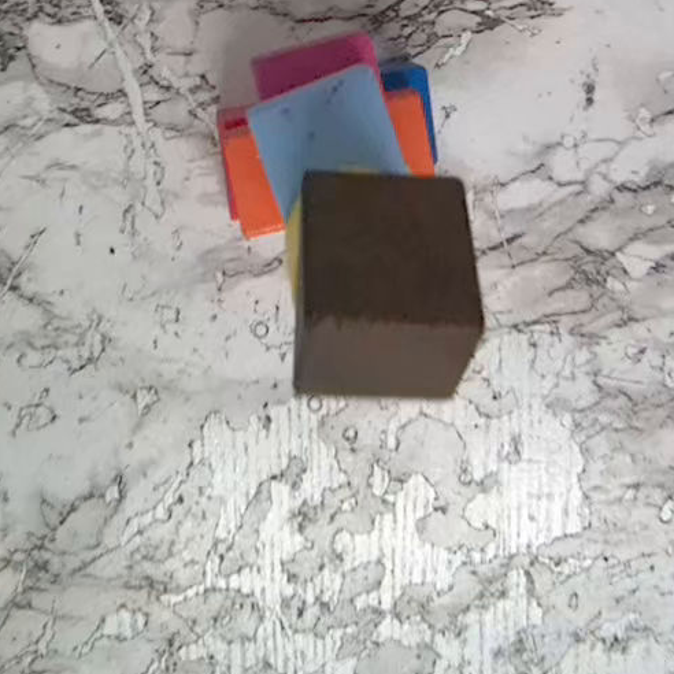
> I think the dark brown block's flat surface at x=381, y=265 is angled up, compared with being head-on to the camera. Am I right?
yes
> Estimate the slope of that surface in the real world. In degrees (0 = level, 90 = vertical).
44 deg
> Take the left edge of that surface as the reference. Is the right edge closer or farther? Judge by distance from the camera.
farther
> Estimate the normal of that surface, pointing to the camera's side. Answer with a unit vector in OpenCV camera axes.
x=0.13, y=-0.40, z=-0.91
